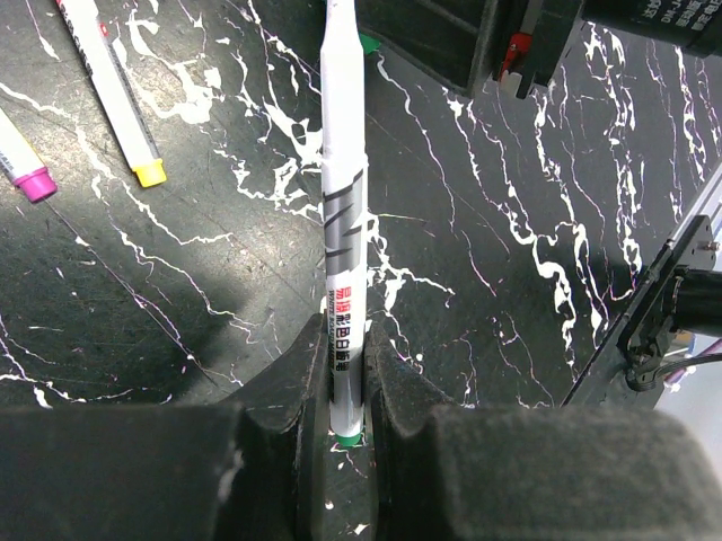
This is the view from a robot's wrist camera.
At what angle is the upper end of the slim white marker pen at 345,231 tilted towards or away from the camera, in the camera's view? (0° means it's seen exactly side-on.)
towards the camera by 37°
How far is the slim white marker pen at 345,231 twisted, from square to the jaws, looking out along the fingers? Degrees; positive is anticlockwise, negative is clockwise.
0
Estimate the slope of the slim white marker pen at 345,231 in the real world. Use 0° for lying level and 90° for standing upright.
22°
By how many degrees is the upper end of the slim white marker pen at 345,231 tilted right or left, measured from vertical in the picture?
left by 1°
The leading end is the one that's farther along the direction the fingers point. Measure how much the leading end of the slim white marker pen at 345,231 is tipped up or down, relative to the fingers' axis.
up by 75°
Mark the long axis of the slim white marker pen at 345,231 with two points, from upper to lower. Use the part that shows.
341,0 and 349,444
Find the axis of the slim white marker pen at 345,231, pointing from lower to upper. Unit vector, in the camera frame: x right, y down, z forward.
x=0.00, y=-0.83, z=-0.56
